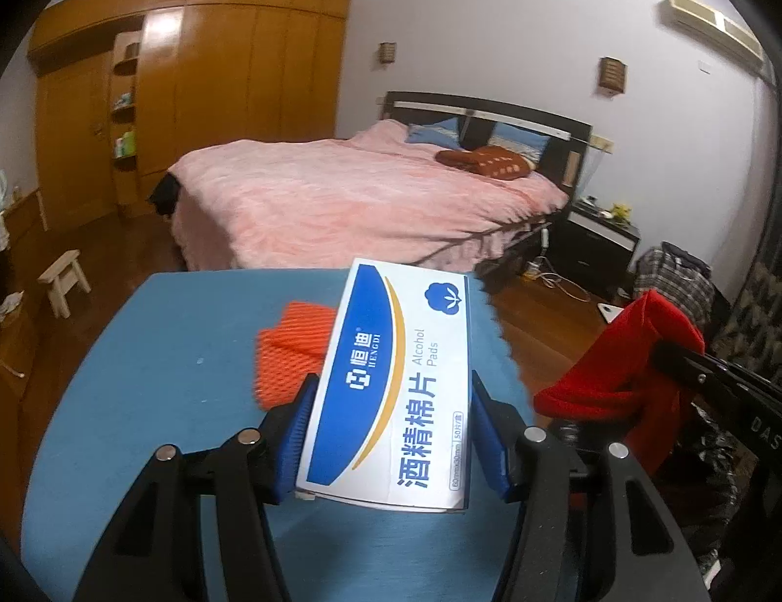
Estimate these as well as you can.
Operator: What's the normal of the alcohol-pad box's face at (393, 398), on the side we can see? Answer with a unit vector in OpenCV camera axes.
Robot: (0.10, -0.62, -0.78)
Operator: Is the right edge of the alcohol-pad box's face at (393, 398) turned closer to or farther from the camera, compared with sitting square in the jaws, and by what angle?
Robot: 5 degrees farther
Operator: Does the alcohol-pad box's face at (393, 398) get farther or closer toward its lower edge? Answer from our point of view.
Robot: closer
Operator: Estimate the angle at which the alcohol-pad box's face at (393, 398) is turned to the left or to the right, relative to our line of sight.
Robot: 6 degrees right
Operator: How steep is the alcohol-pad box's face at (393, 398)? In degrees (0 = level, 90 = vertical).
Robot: 16 degrees
